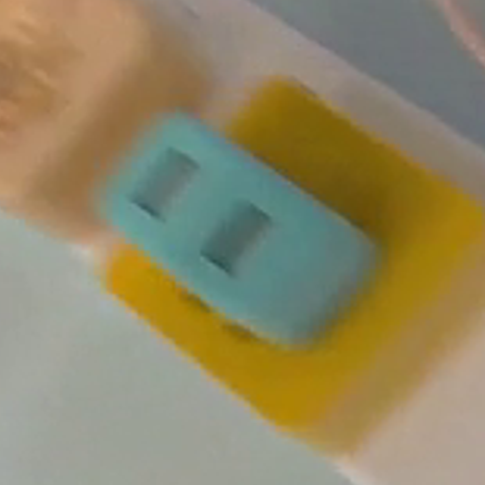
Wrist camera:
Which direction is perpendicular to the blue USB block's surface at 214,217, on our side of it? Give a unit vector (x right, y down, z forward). x=-0.25, y=-0.18, z=-0.95
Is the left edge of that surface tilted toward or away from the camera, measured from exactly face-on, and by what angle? Away from the camera by 16 degrees.
